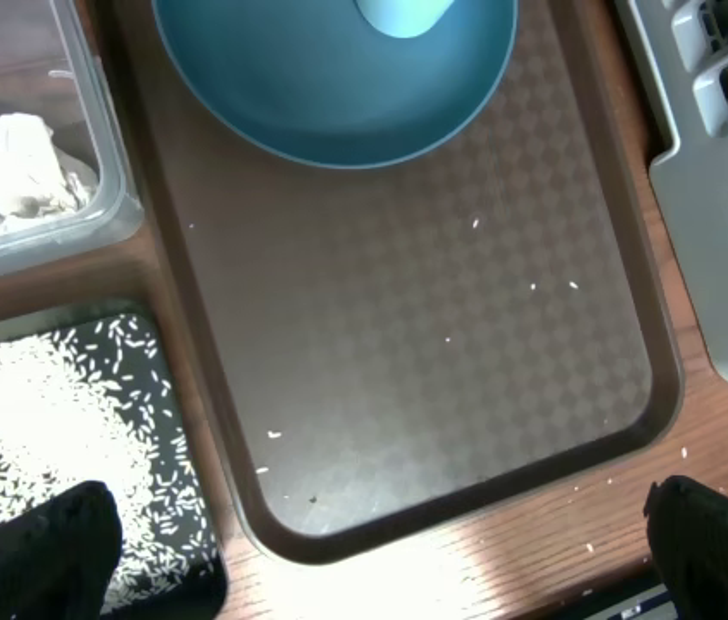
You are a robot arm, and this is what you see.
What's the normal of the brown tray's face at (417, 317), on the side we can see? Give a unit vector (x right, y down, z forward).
[0.14, -0.02, -0.99]

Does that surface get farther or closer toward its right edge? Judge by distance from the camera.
farther

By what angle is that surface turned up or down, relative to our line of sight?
up by 1°

